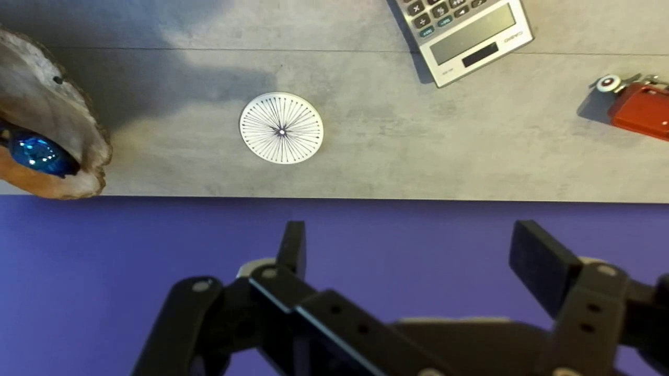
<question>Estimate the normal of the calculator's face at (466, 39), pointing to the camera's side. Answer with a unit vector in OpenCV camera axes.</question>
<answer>(-0.12, 0.56, -0.82)</answer>
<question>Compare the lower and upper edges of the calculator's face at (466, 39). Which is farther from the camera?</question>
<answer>lower</answer>
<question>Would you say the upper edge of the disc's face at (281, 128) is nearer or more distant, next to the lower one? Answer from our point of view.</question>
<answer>nearer</answer>
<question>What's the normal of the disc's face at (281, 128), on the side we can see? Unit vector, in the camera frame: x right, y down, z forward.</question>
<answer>(-0.03, 0.67, -0.74)</answer>
